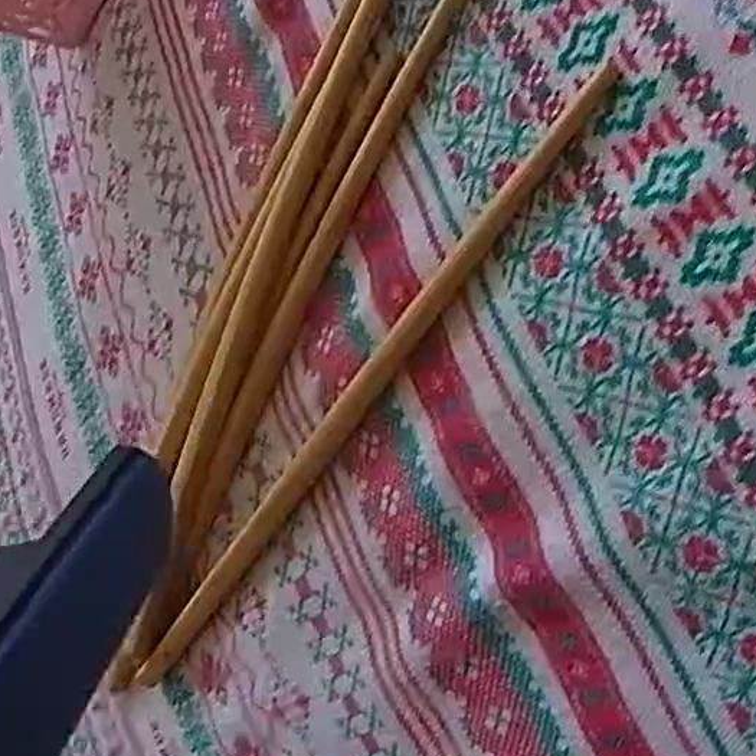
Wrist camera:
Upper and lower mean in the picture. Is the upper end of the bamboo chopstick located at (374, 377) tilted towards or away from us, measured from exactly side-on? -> Towards.
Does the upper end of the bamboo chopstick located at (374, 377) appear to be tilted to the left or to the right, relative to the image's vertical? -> Right.
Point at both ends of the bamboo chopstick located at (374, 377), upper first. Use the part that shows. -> (613, 63) and (140, 688)
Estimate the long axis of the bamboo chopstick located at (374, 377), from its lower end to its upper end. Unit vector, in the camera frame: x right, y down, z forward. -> (0.52, -0.69, -0.50)
